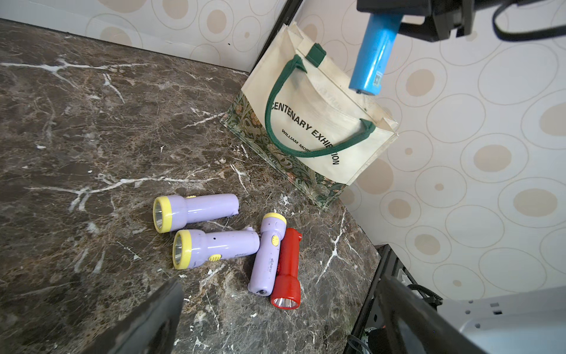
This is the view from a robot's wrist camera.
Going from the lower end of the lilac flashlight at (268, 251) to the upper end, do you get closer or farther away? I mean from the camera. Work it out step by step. Ends: upper (276, 213); lower (259, 295)
Axis, lower to upper (right, down, forward): x=0.15, y=-0.70, z=0.70
Result: Farther away
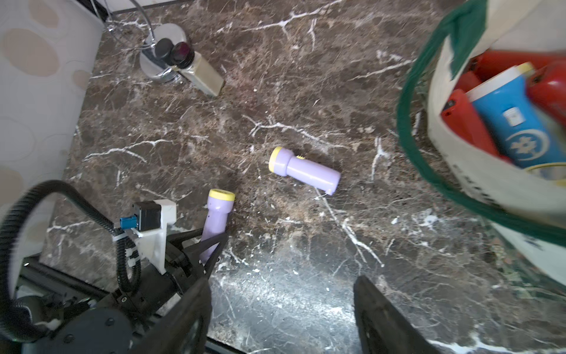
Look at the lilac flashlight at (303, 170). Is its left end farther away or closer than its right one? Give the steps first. Ends: left (270, 156); right (337, 184)
Axis, right to left (right, down, forward): x=-0.90, y=-0.37, z=0.23
Result: Farther away
